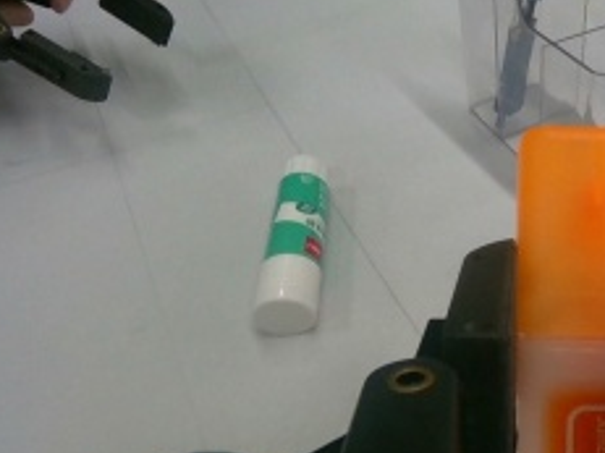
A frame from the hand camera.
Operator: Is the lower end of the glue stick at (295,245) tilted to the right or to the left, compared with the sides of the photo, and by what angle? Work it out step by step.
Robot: Ends: lower (284,335); upper (307,156)
Result: Left by 7°.
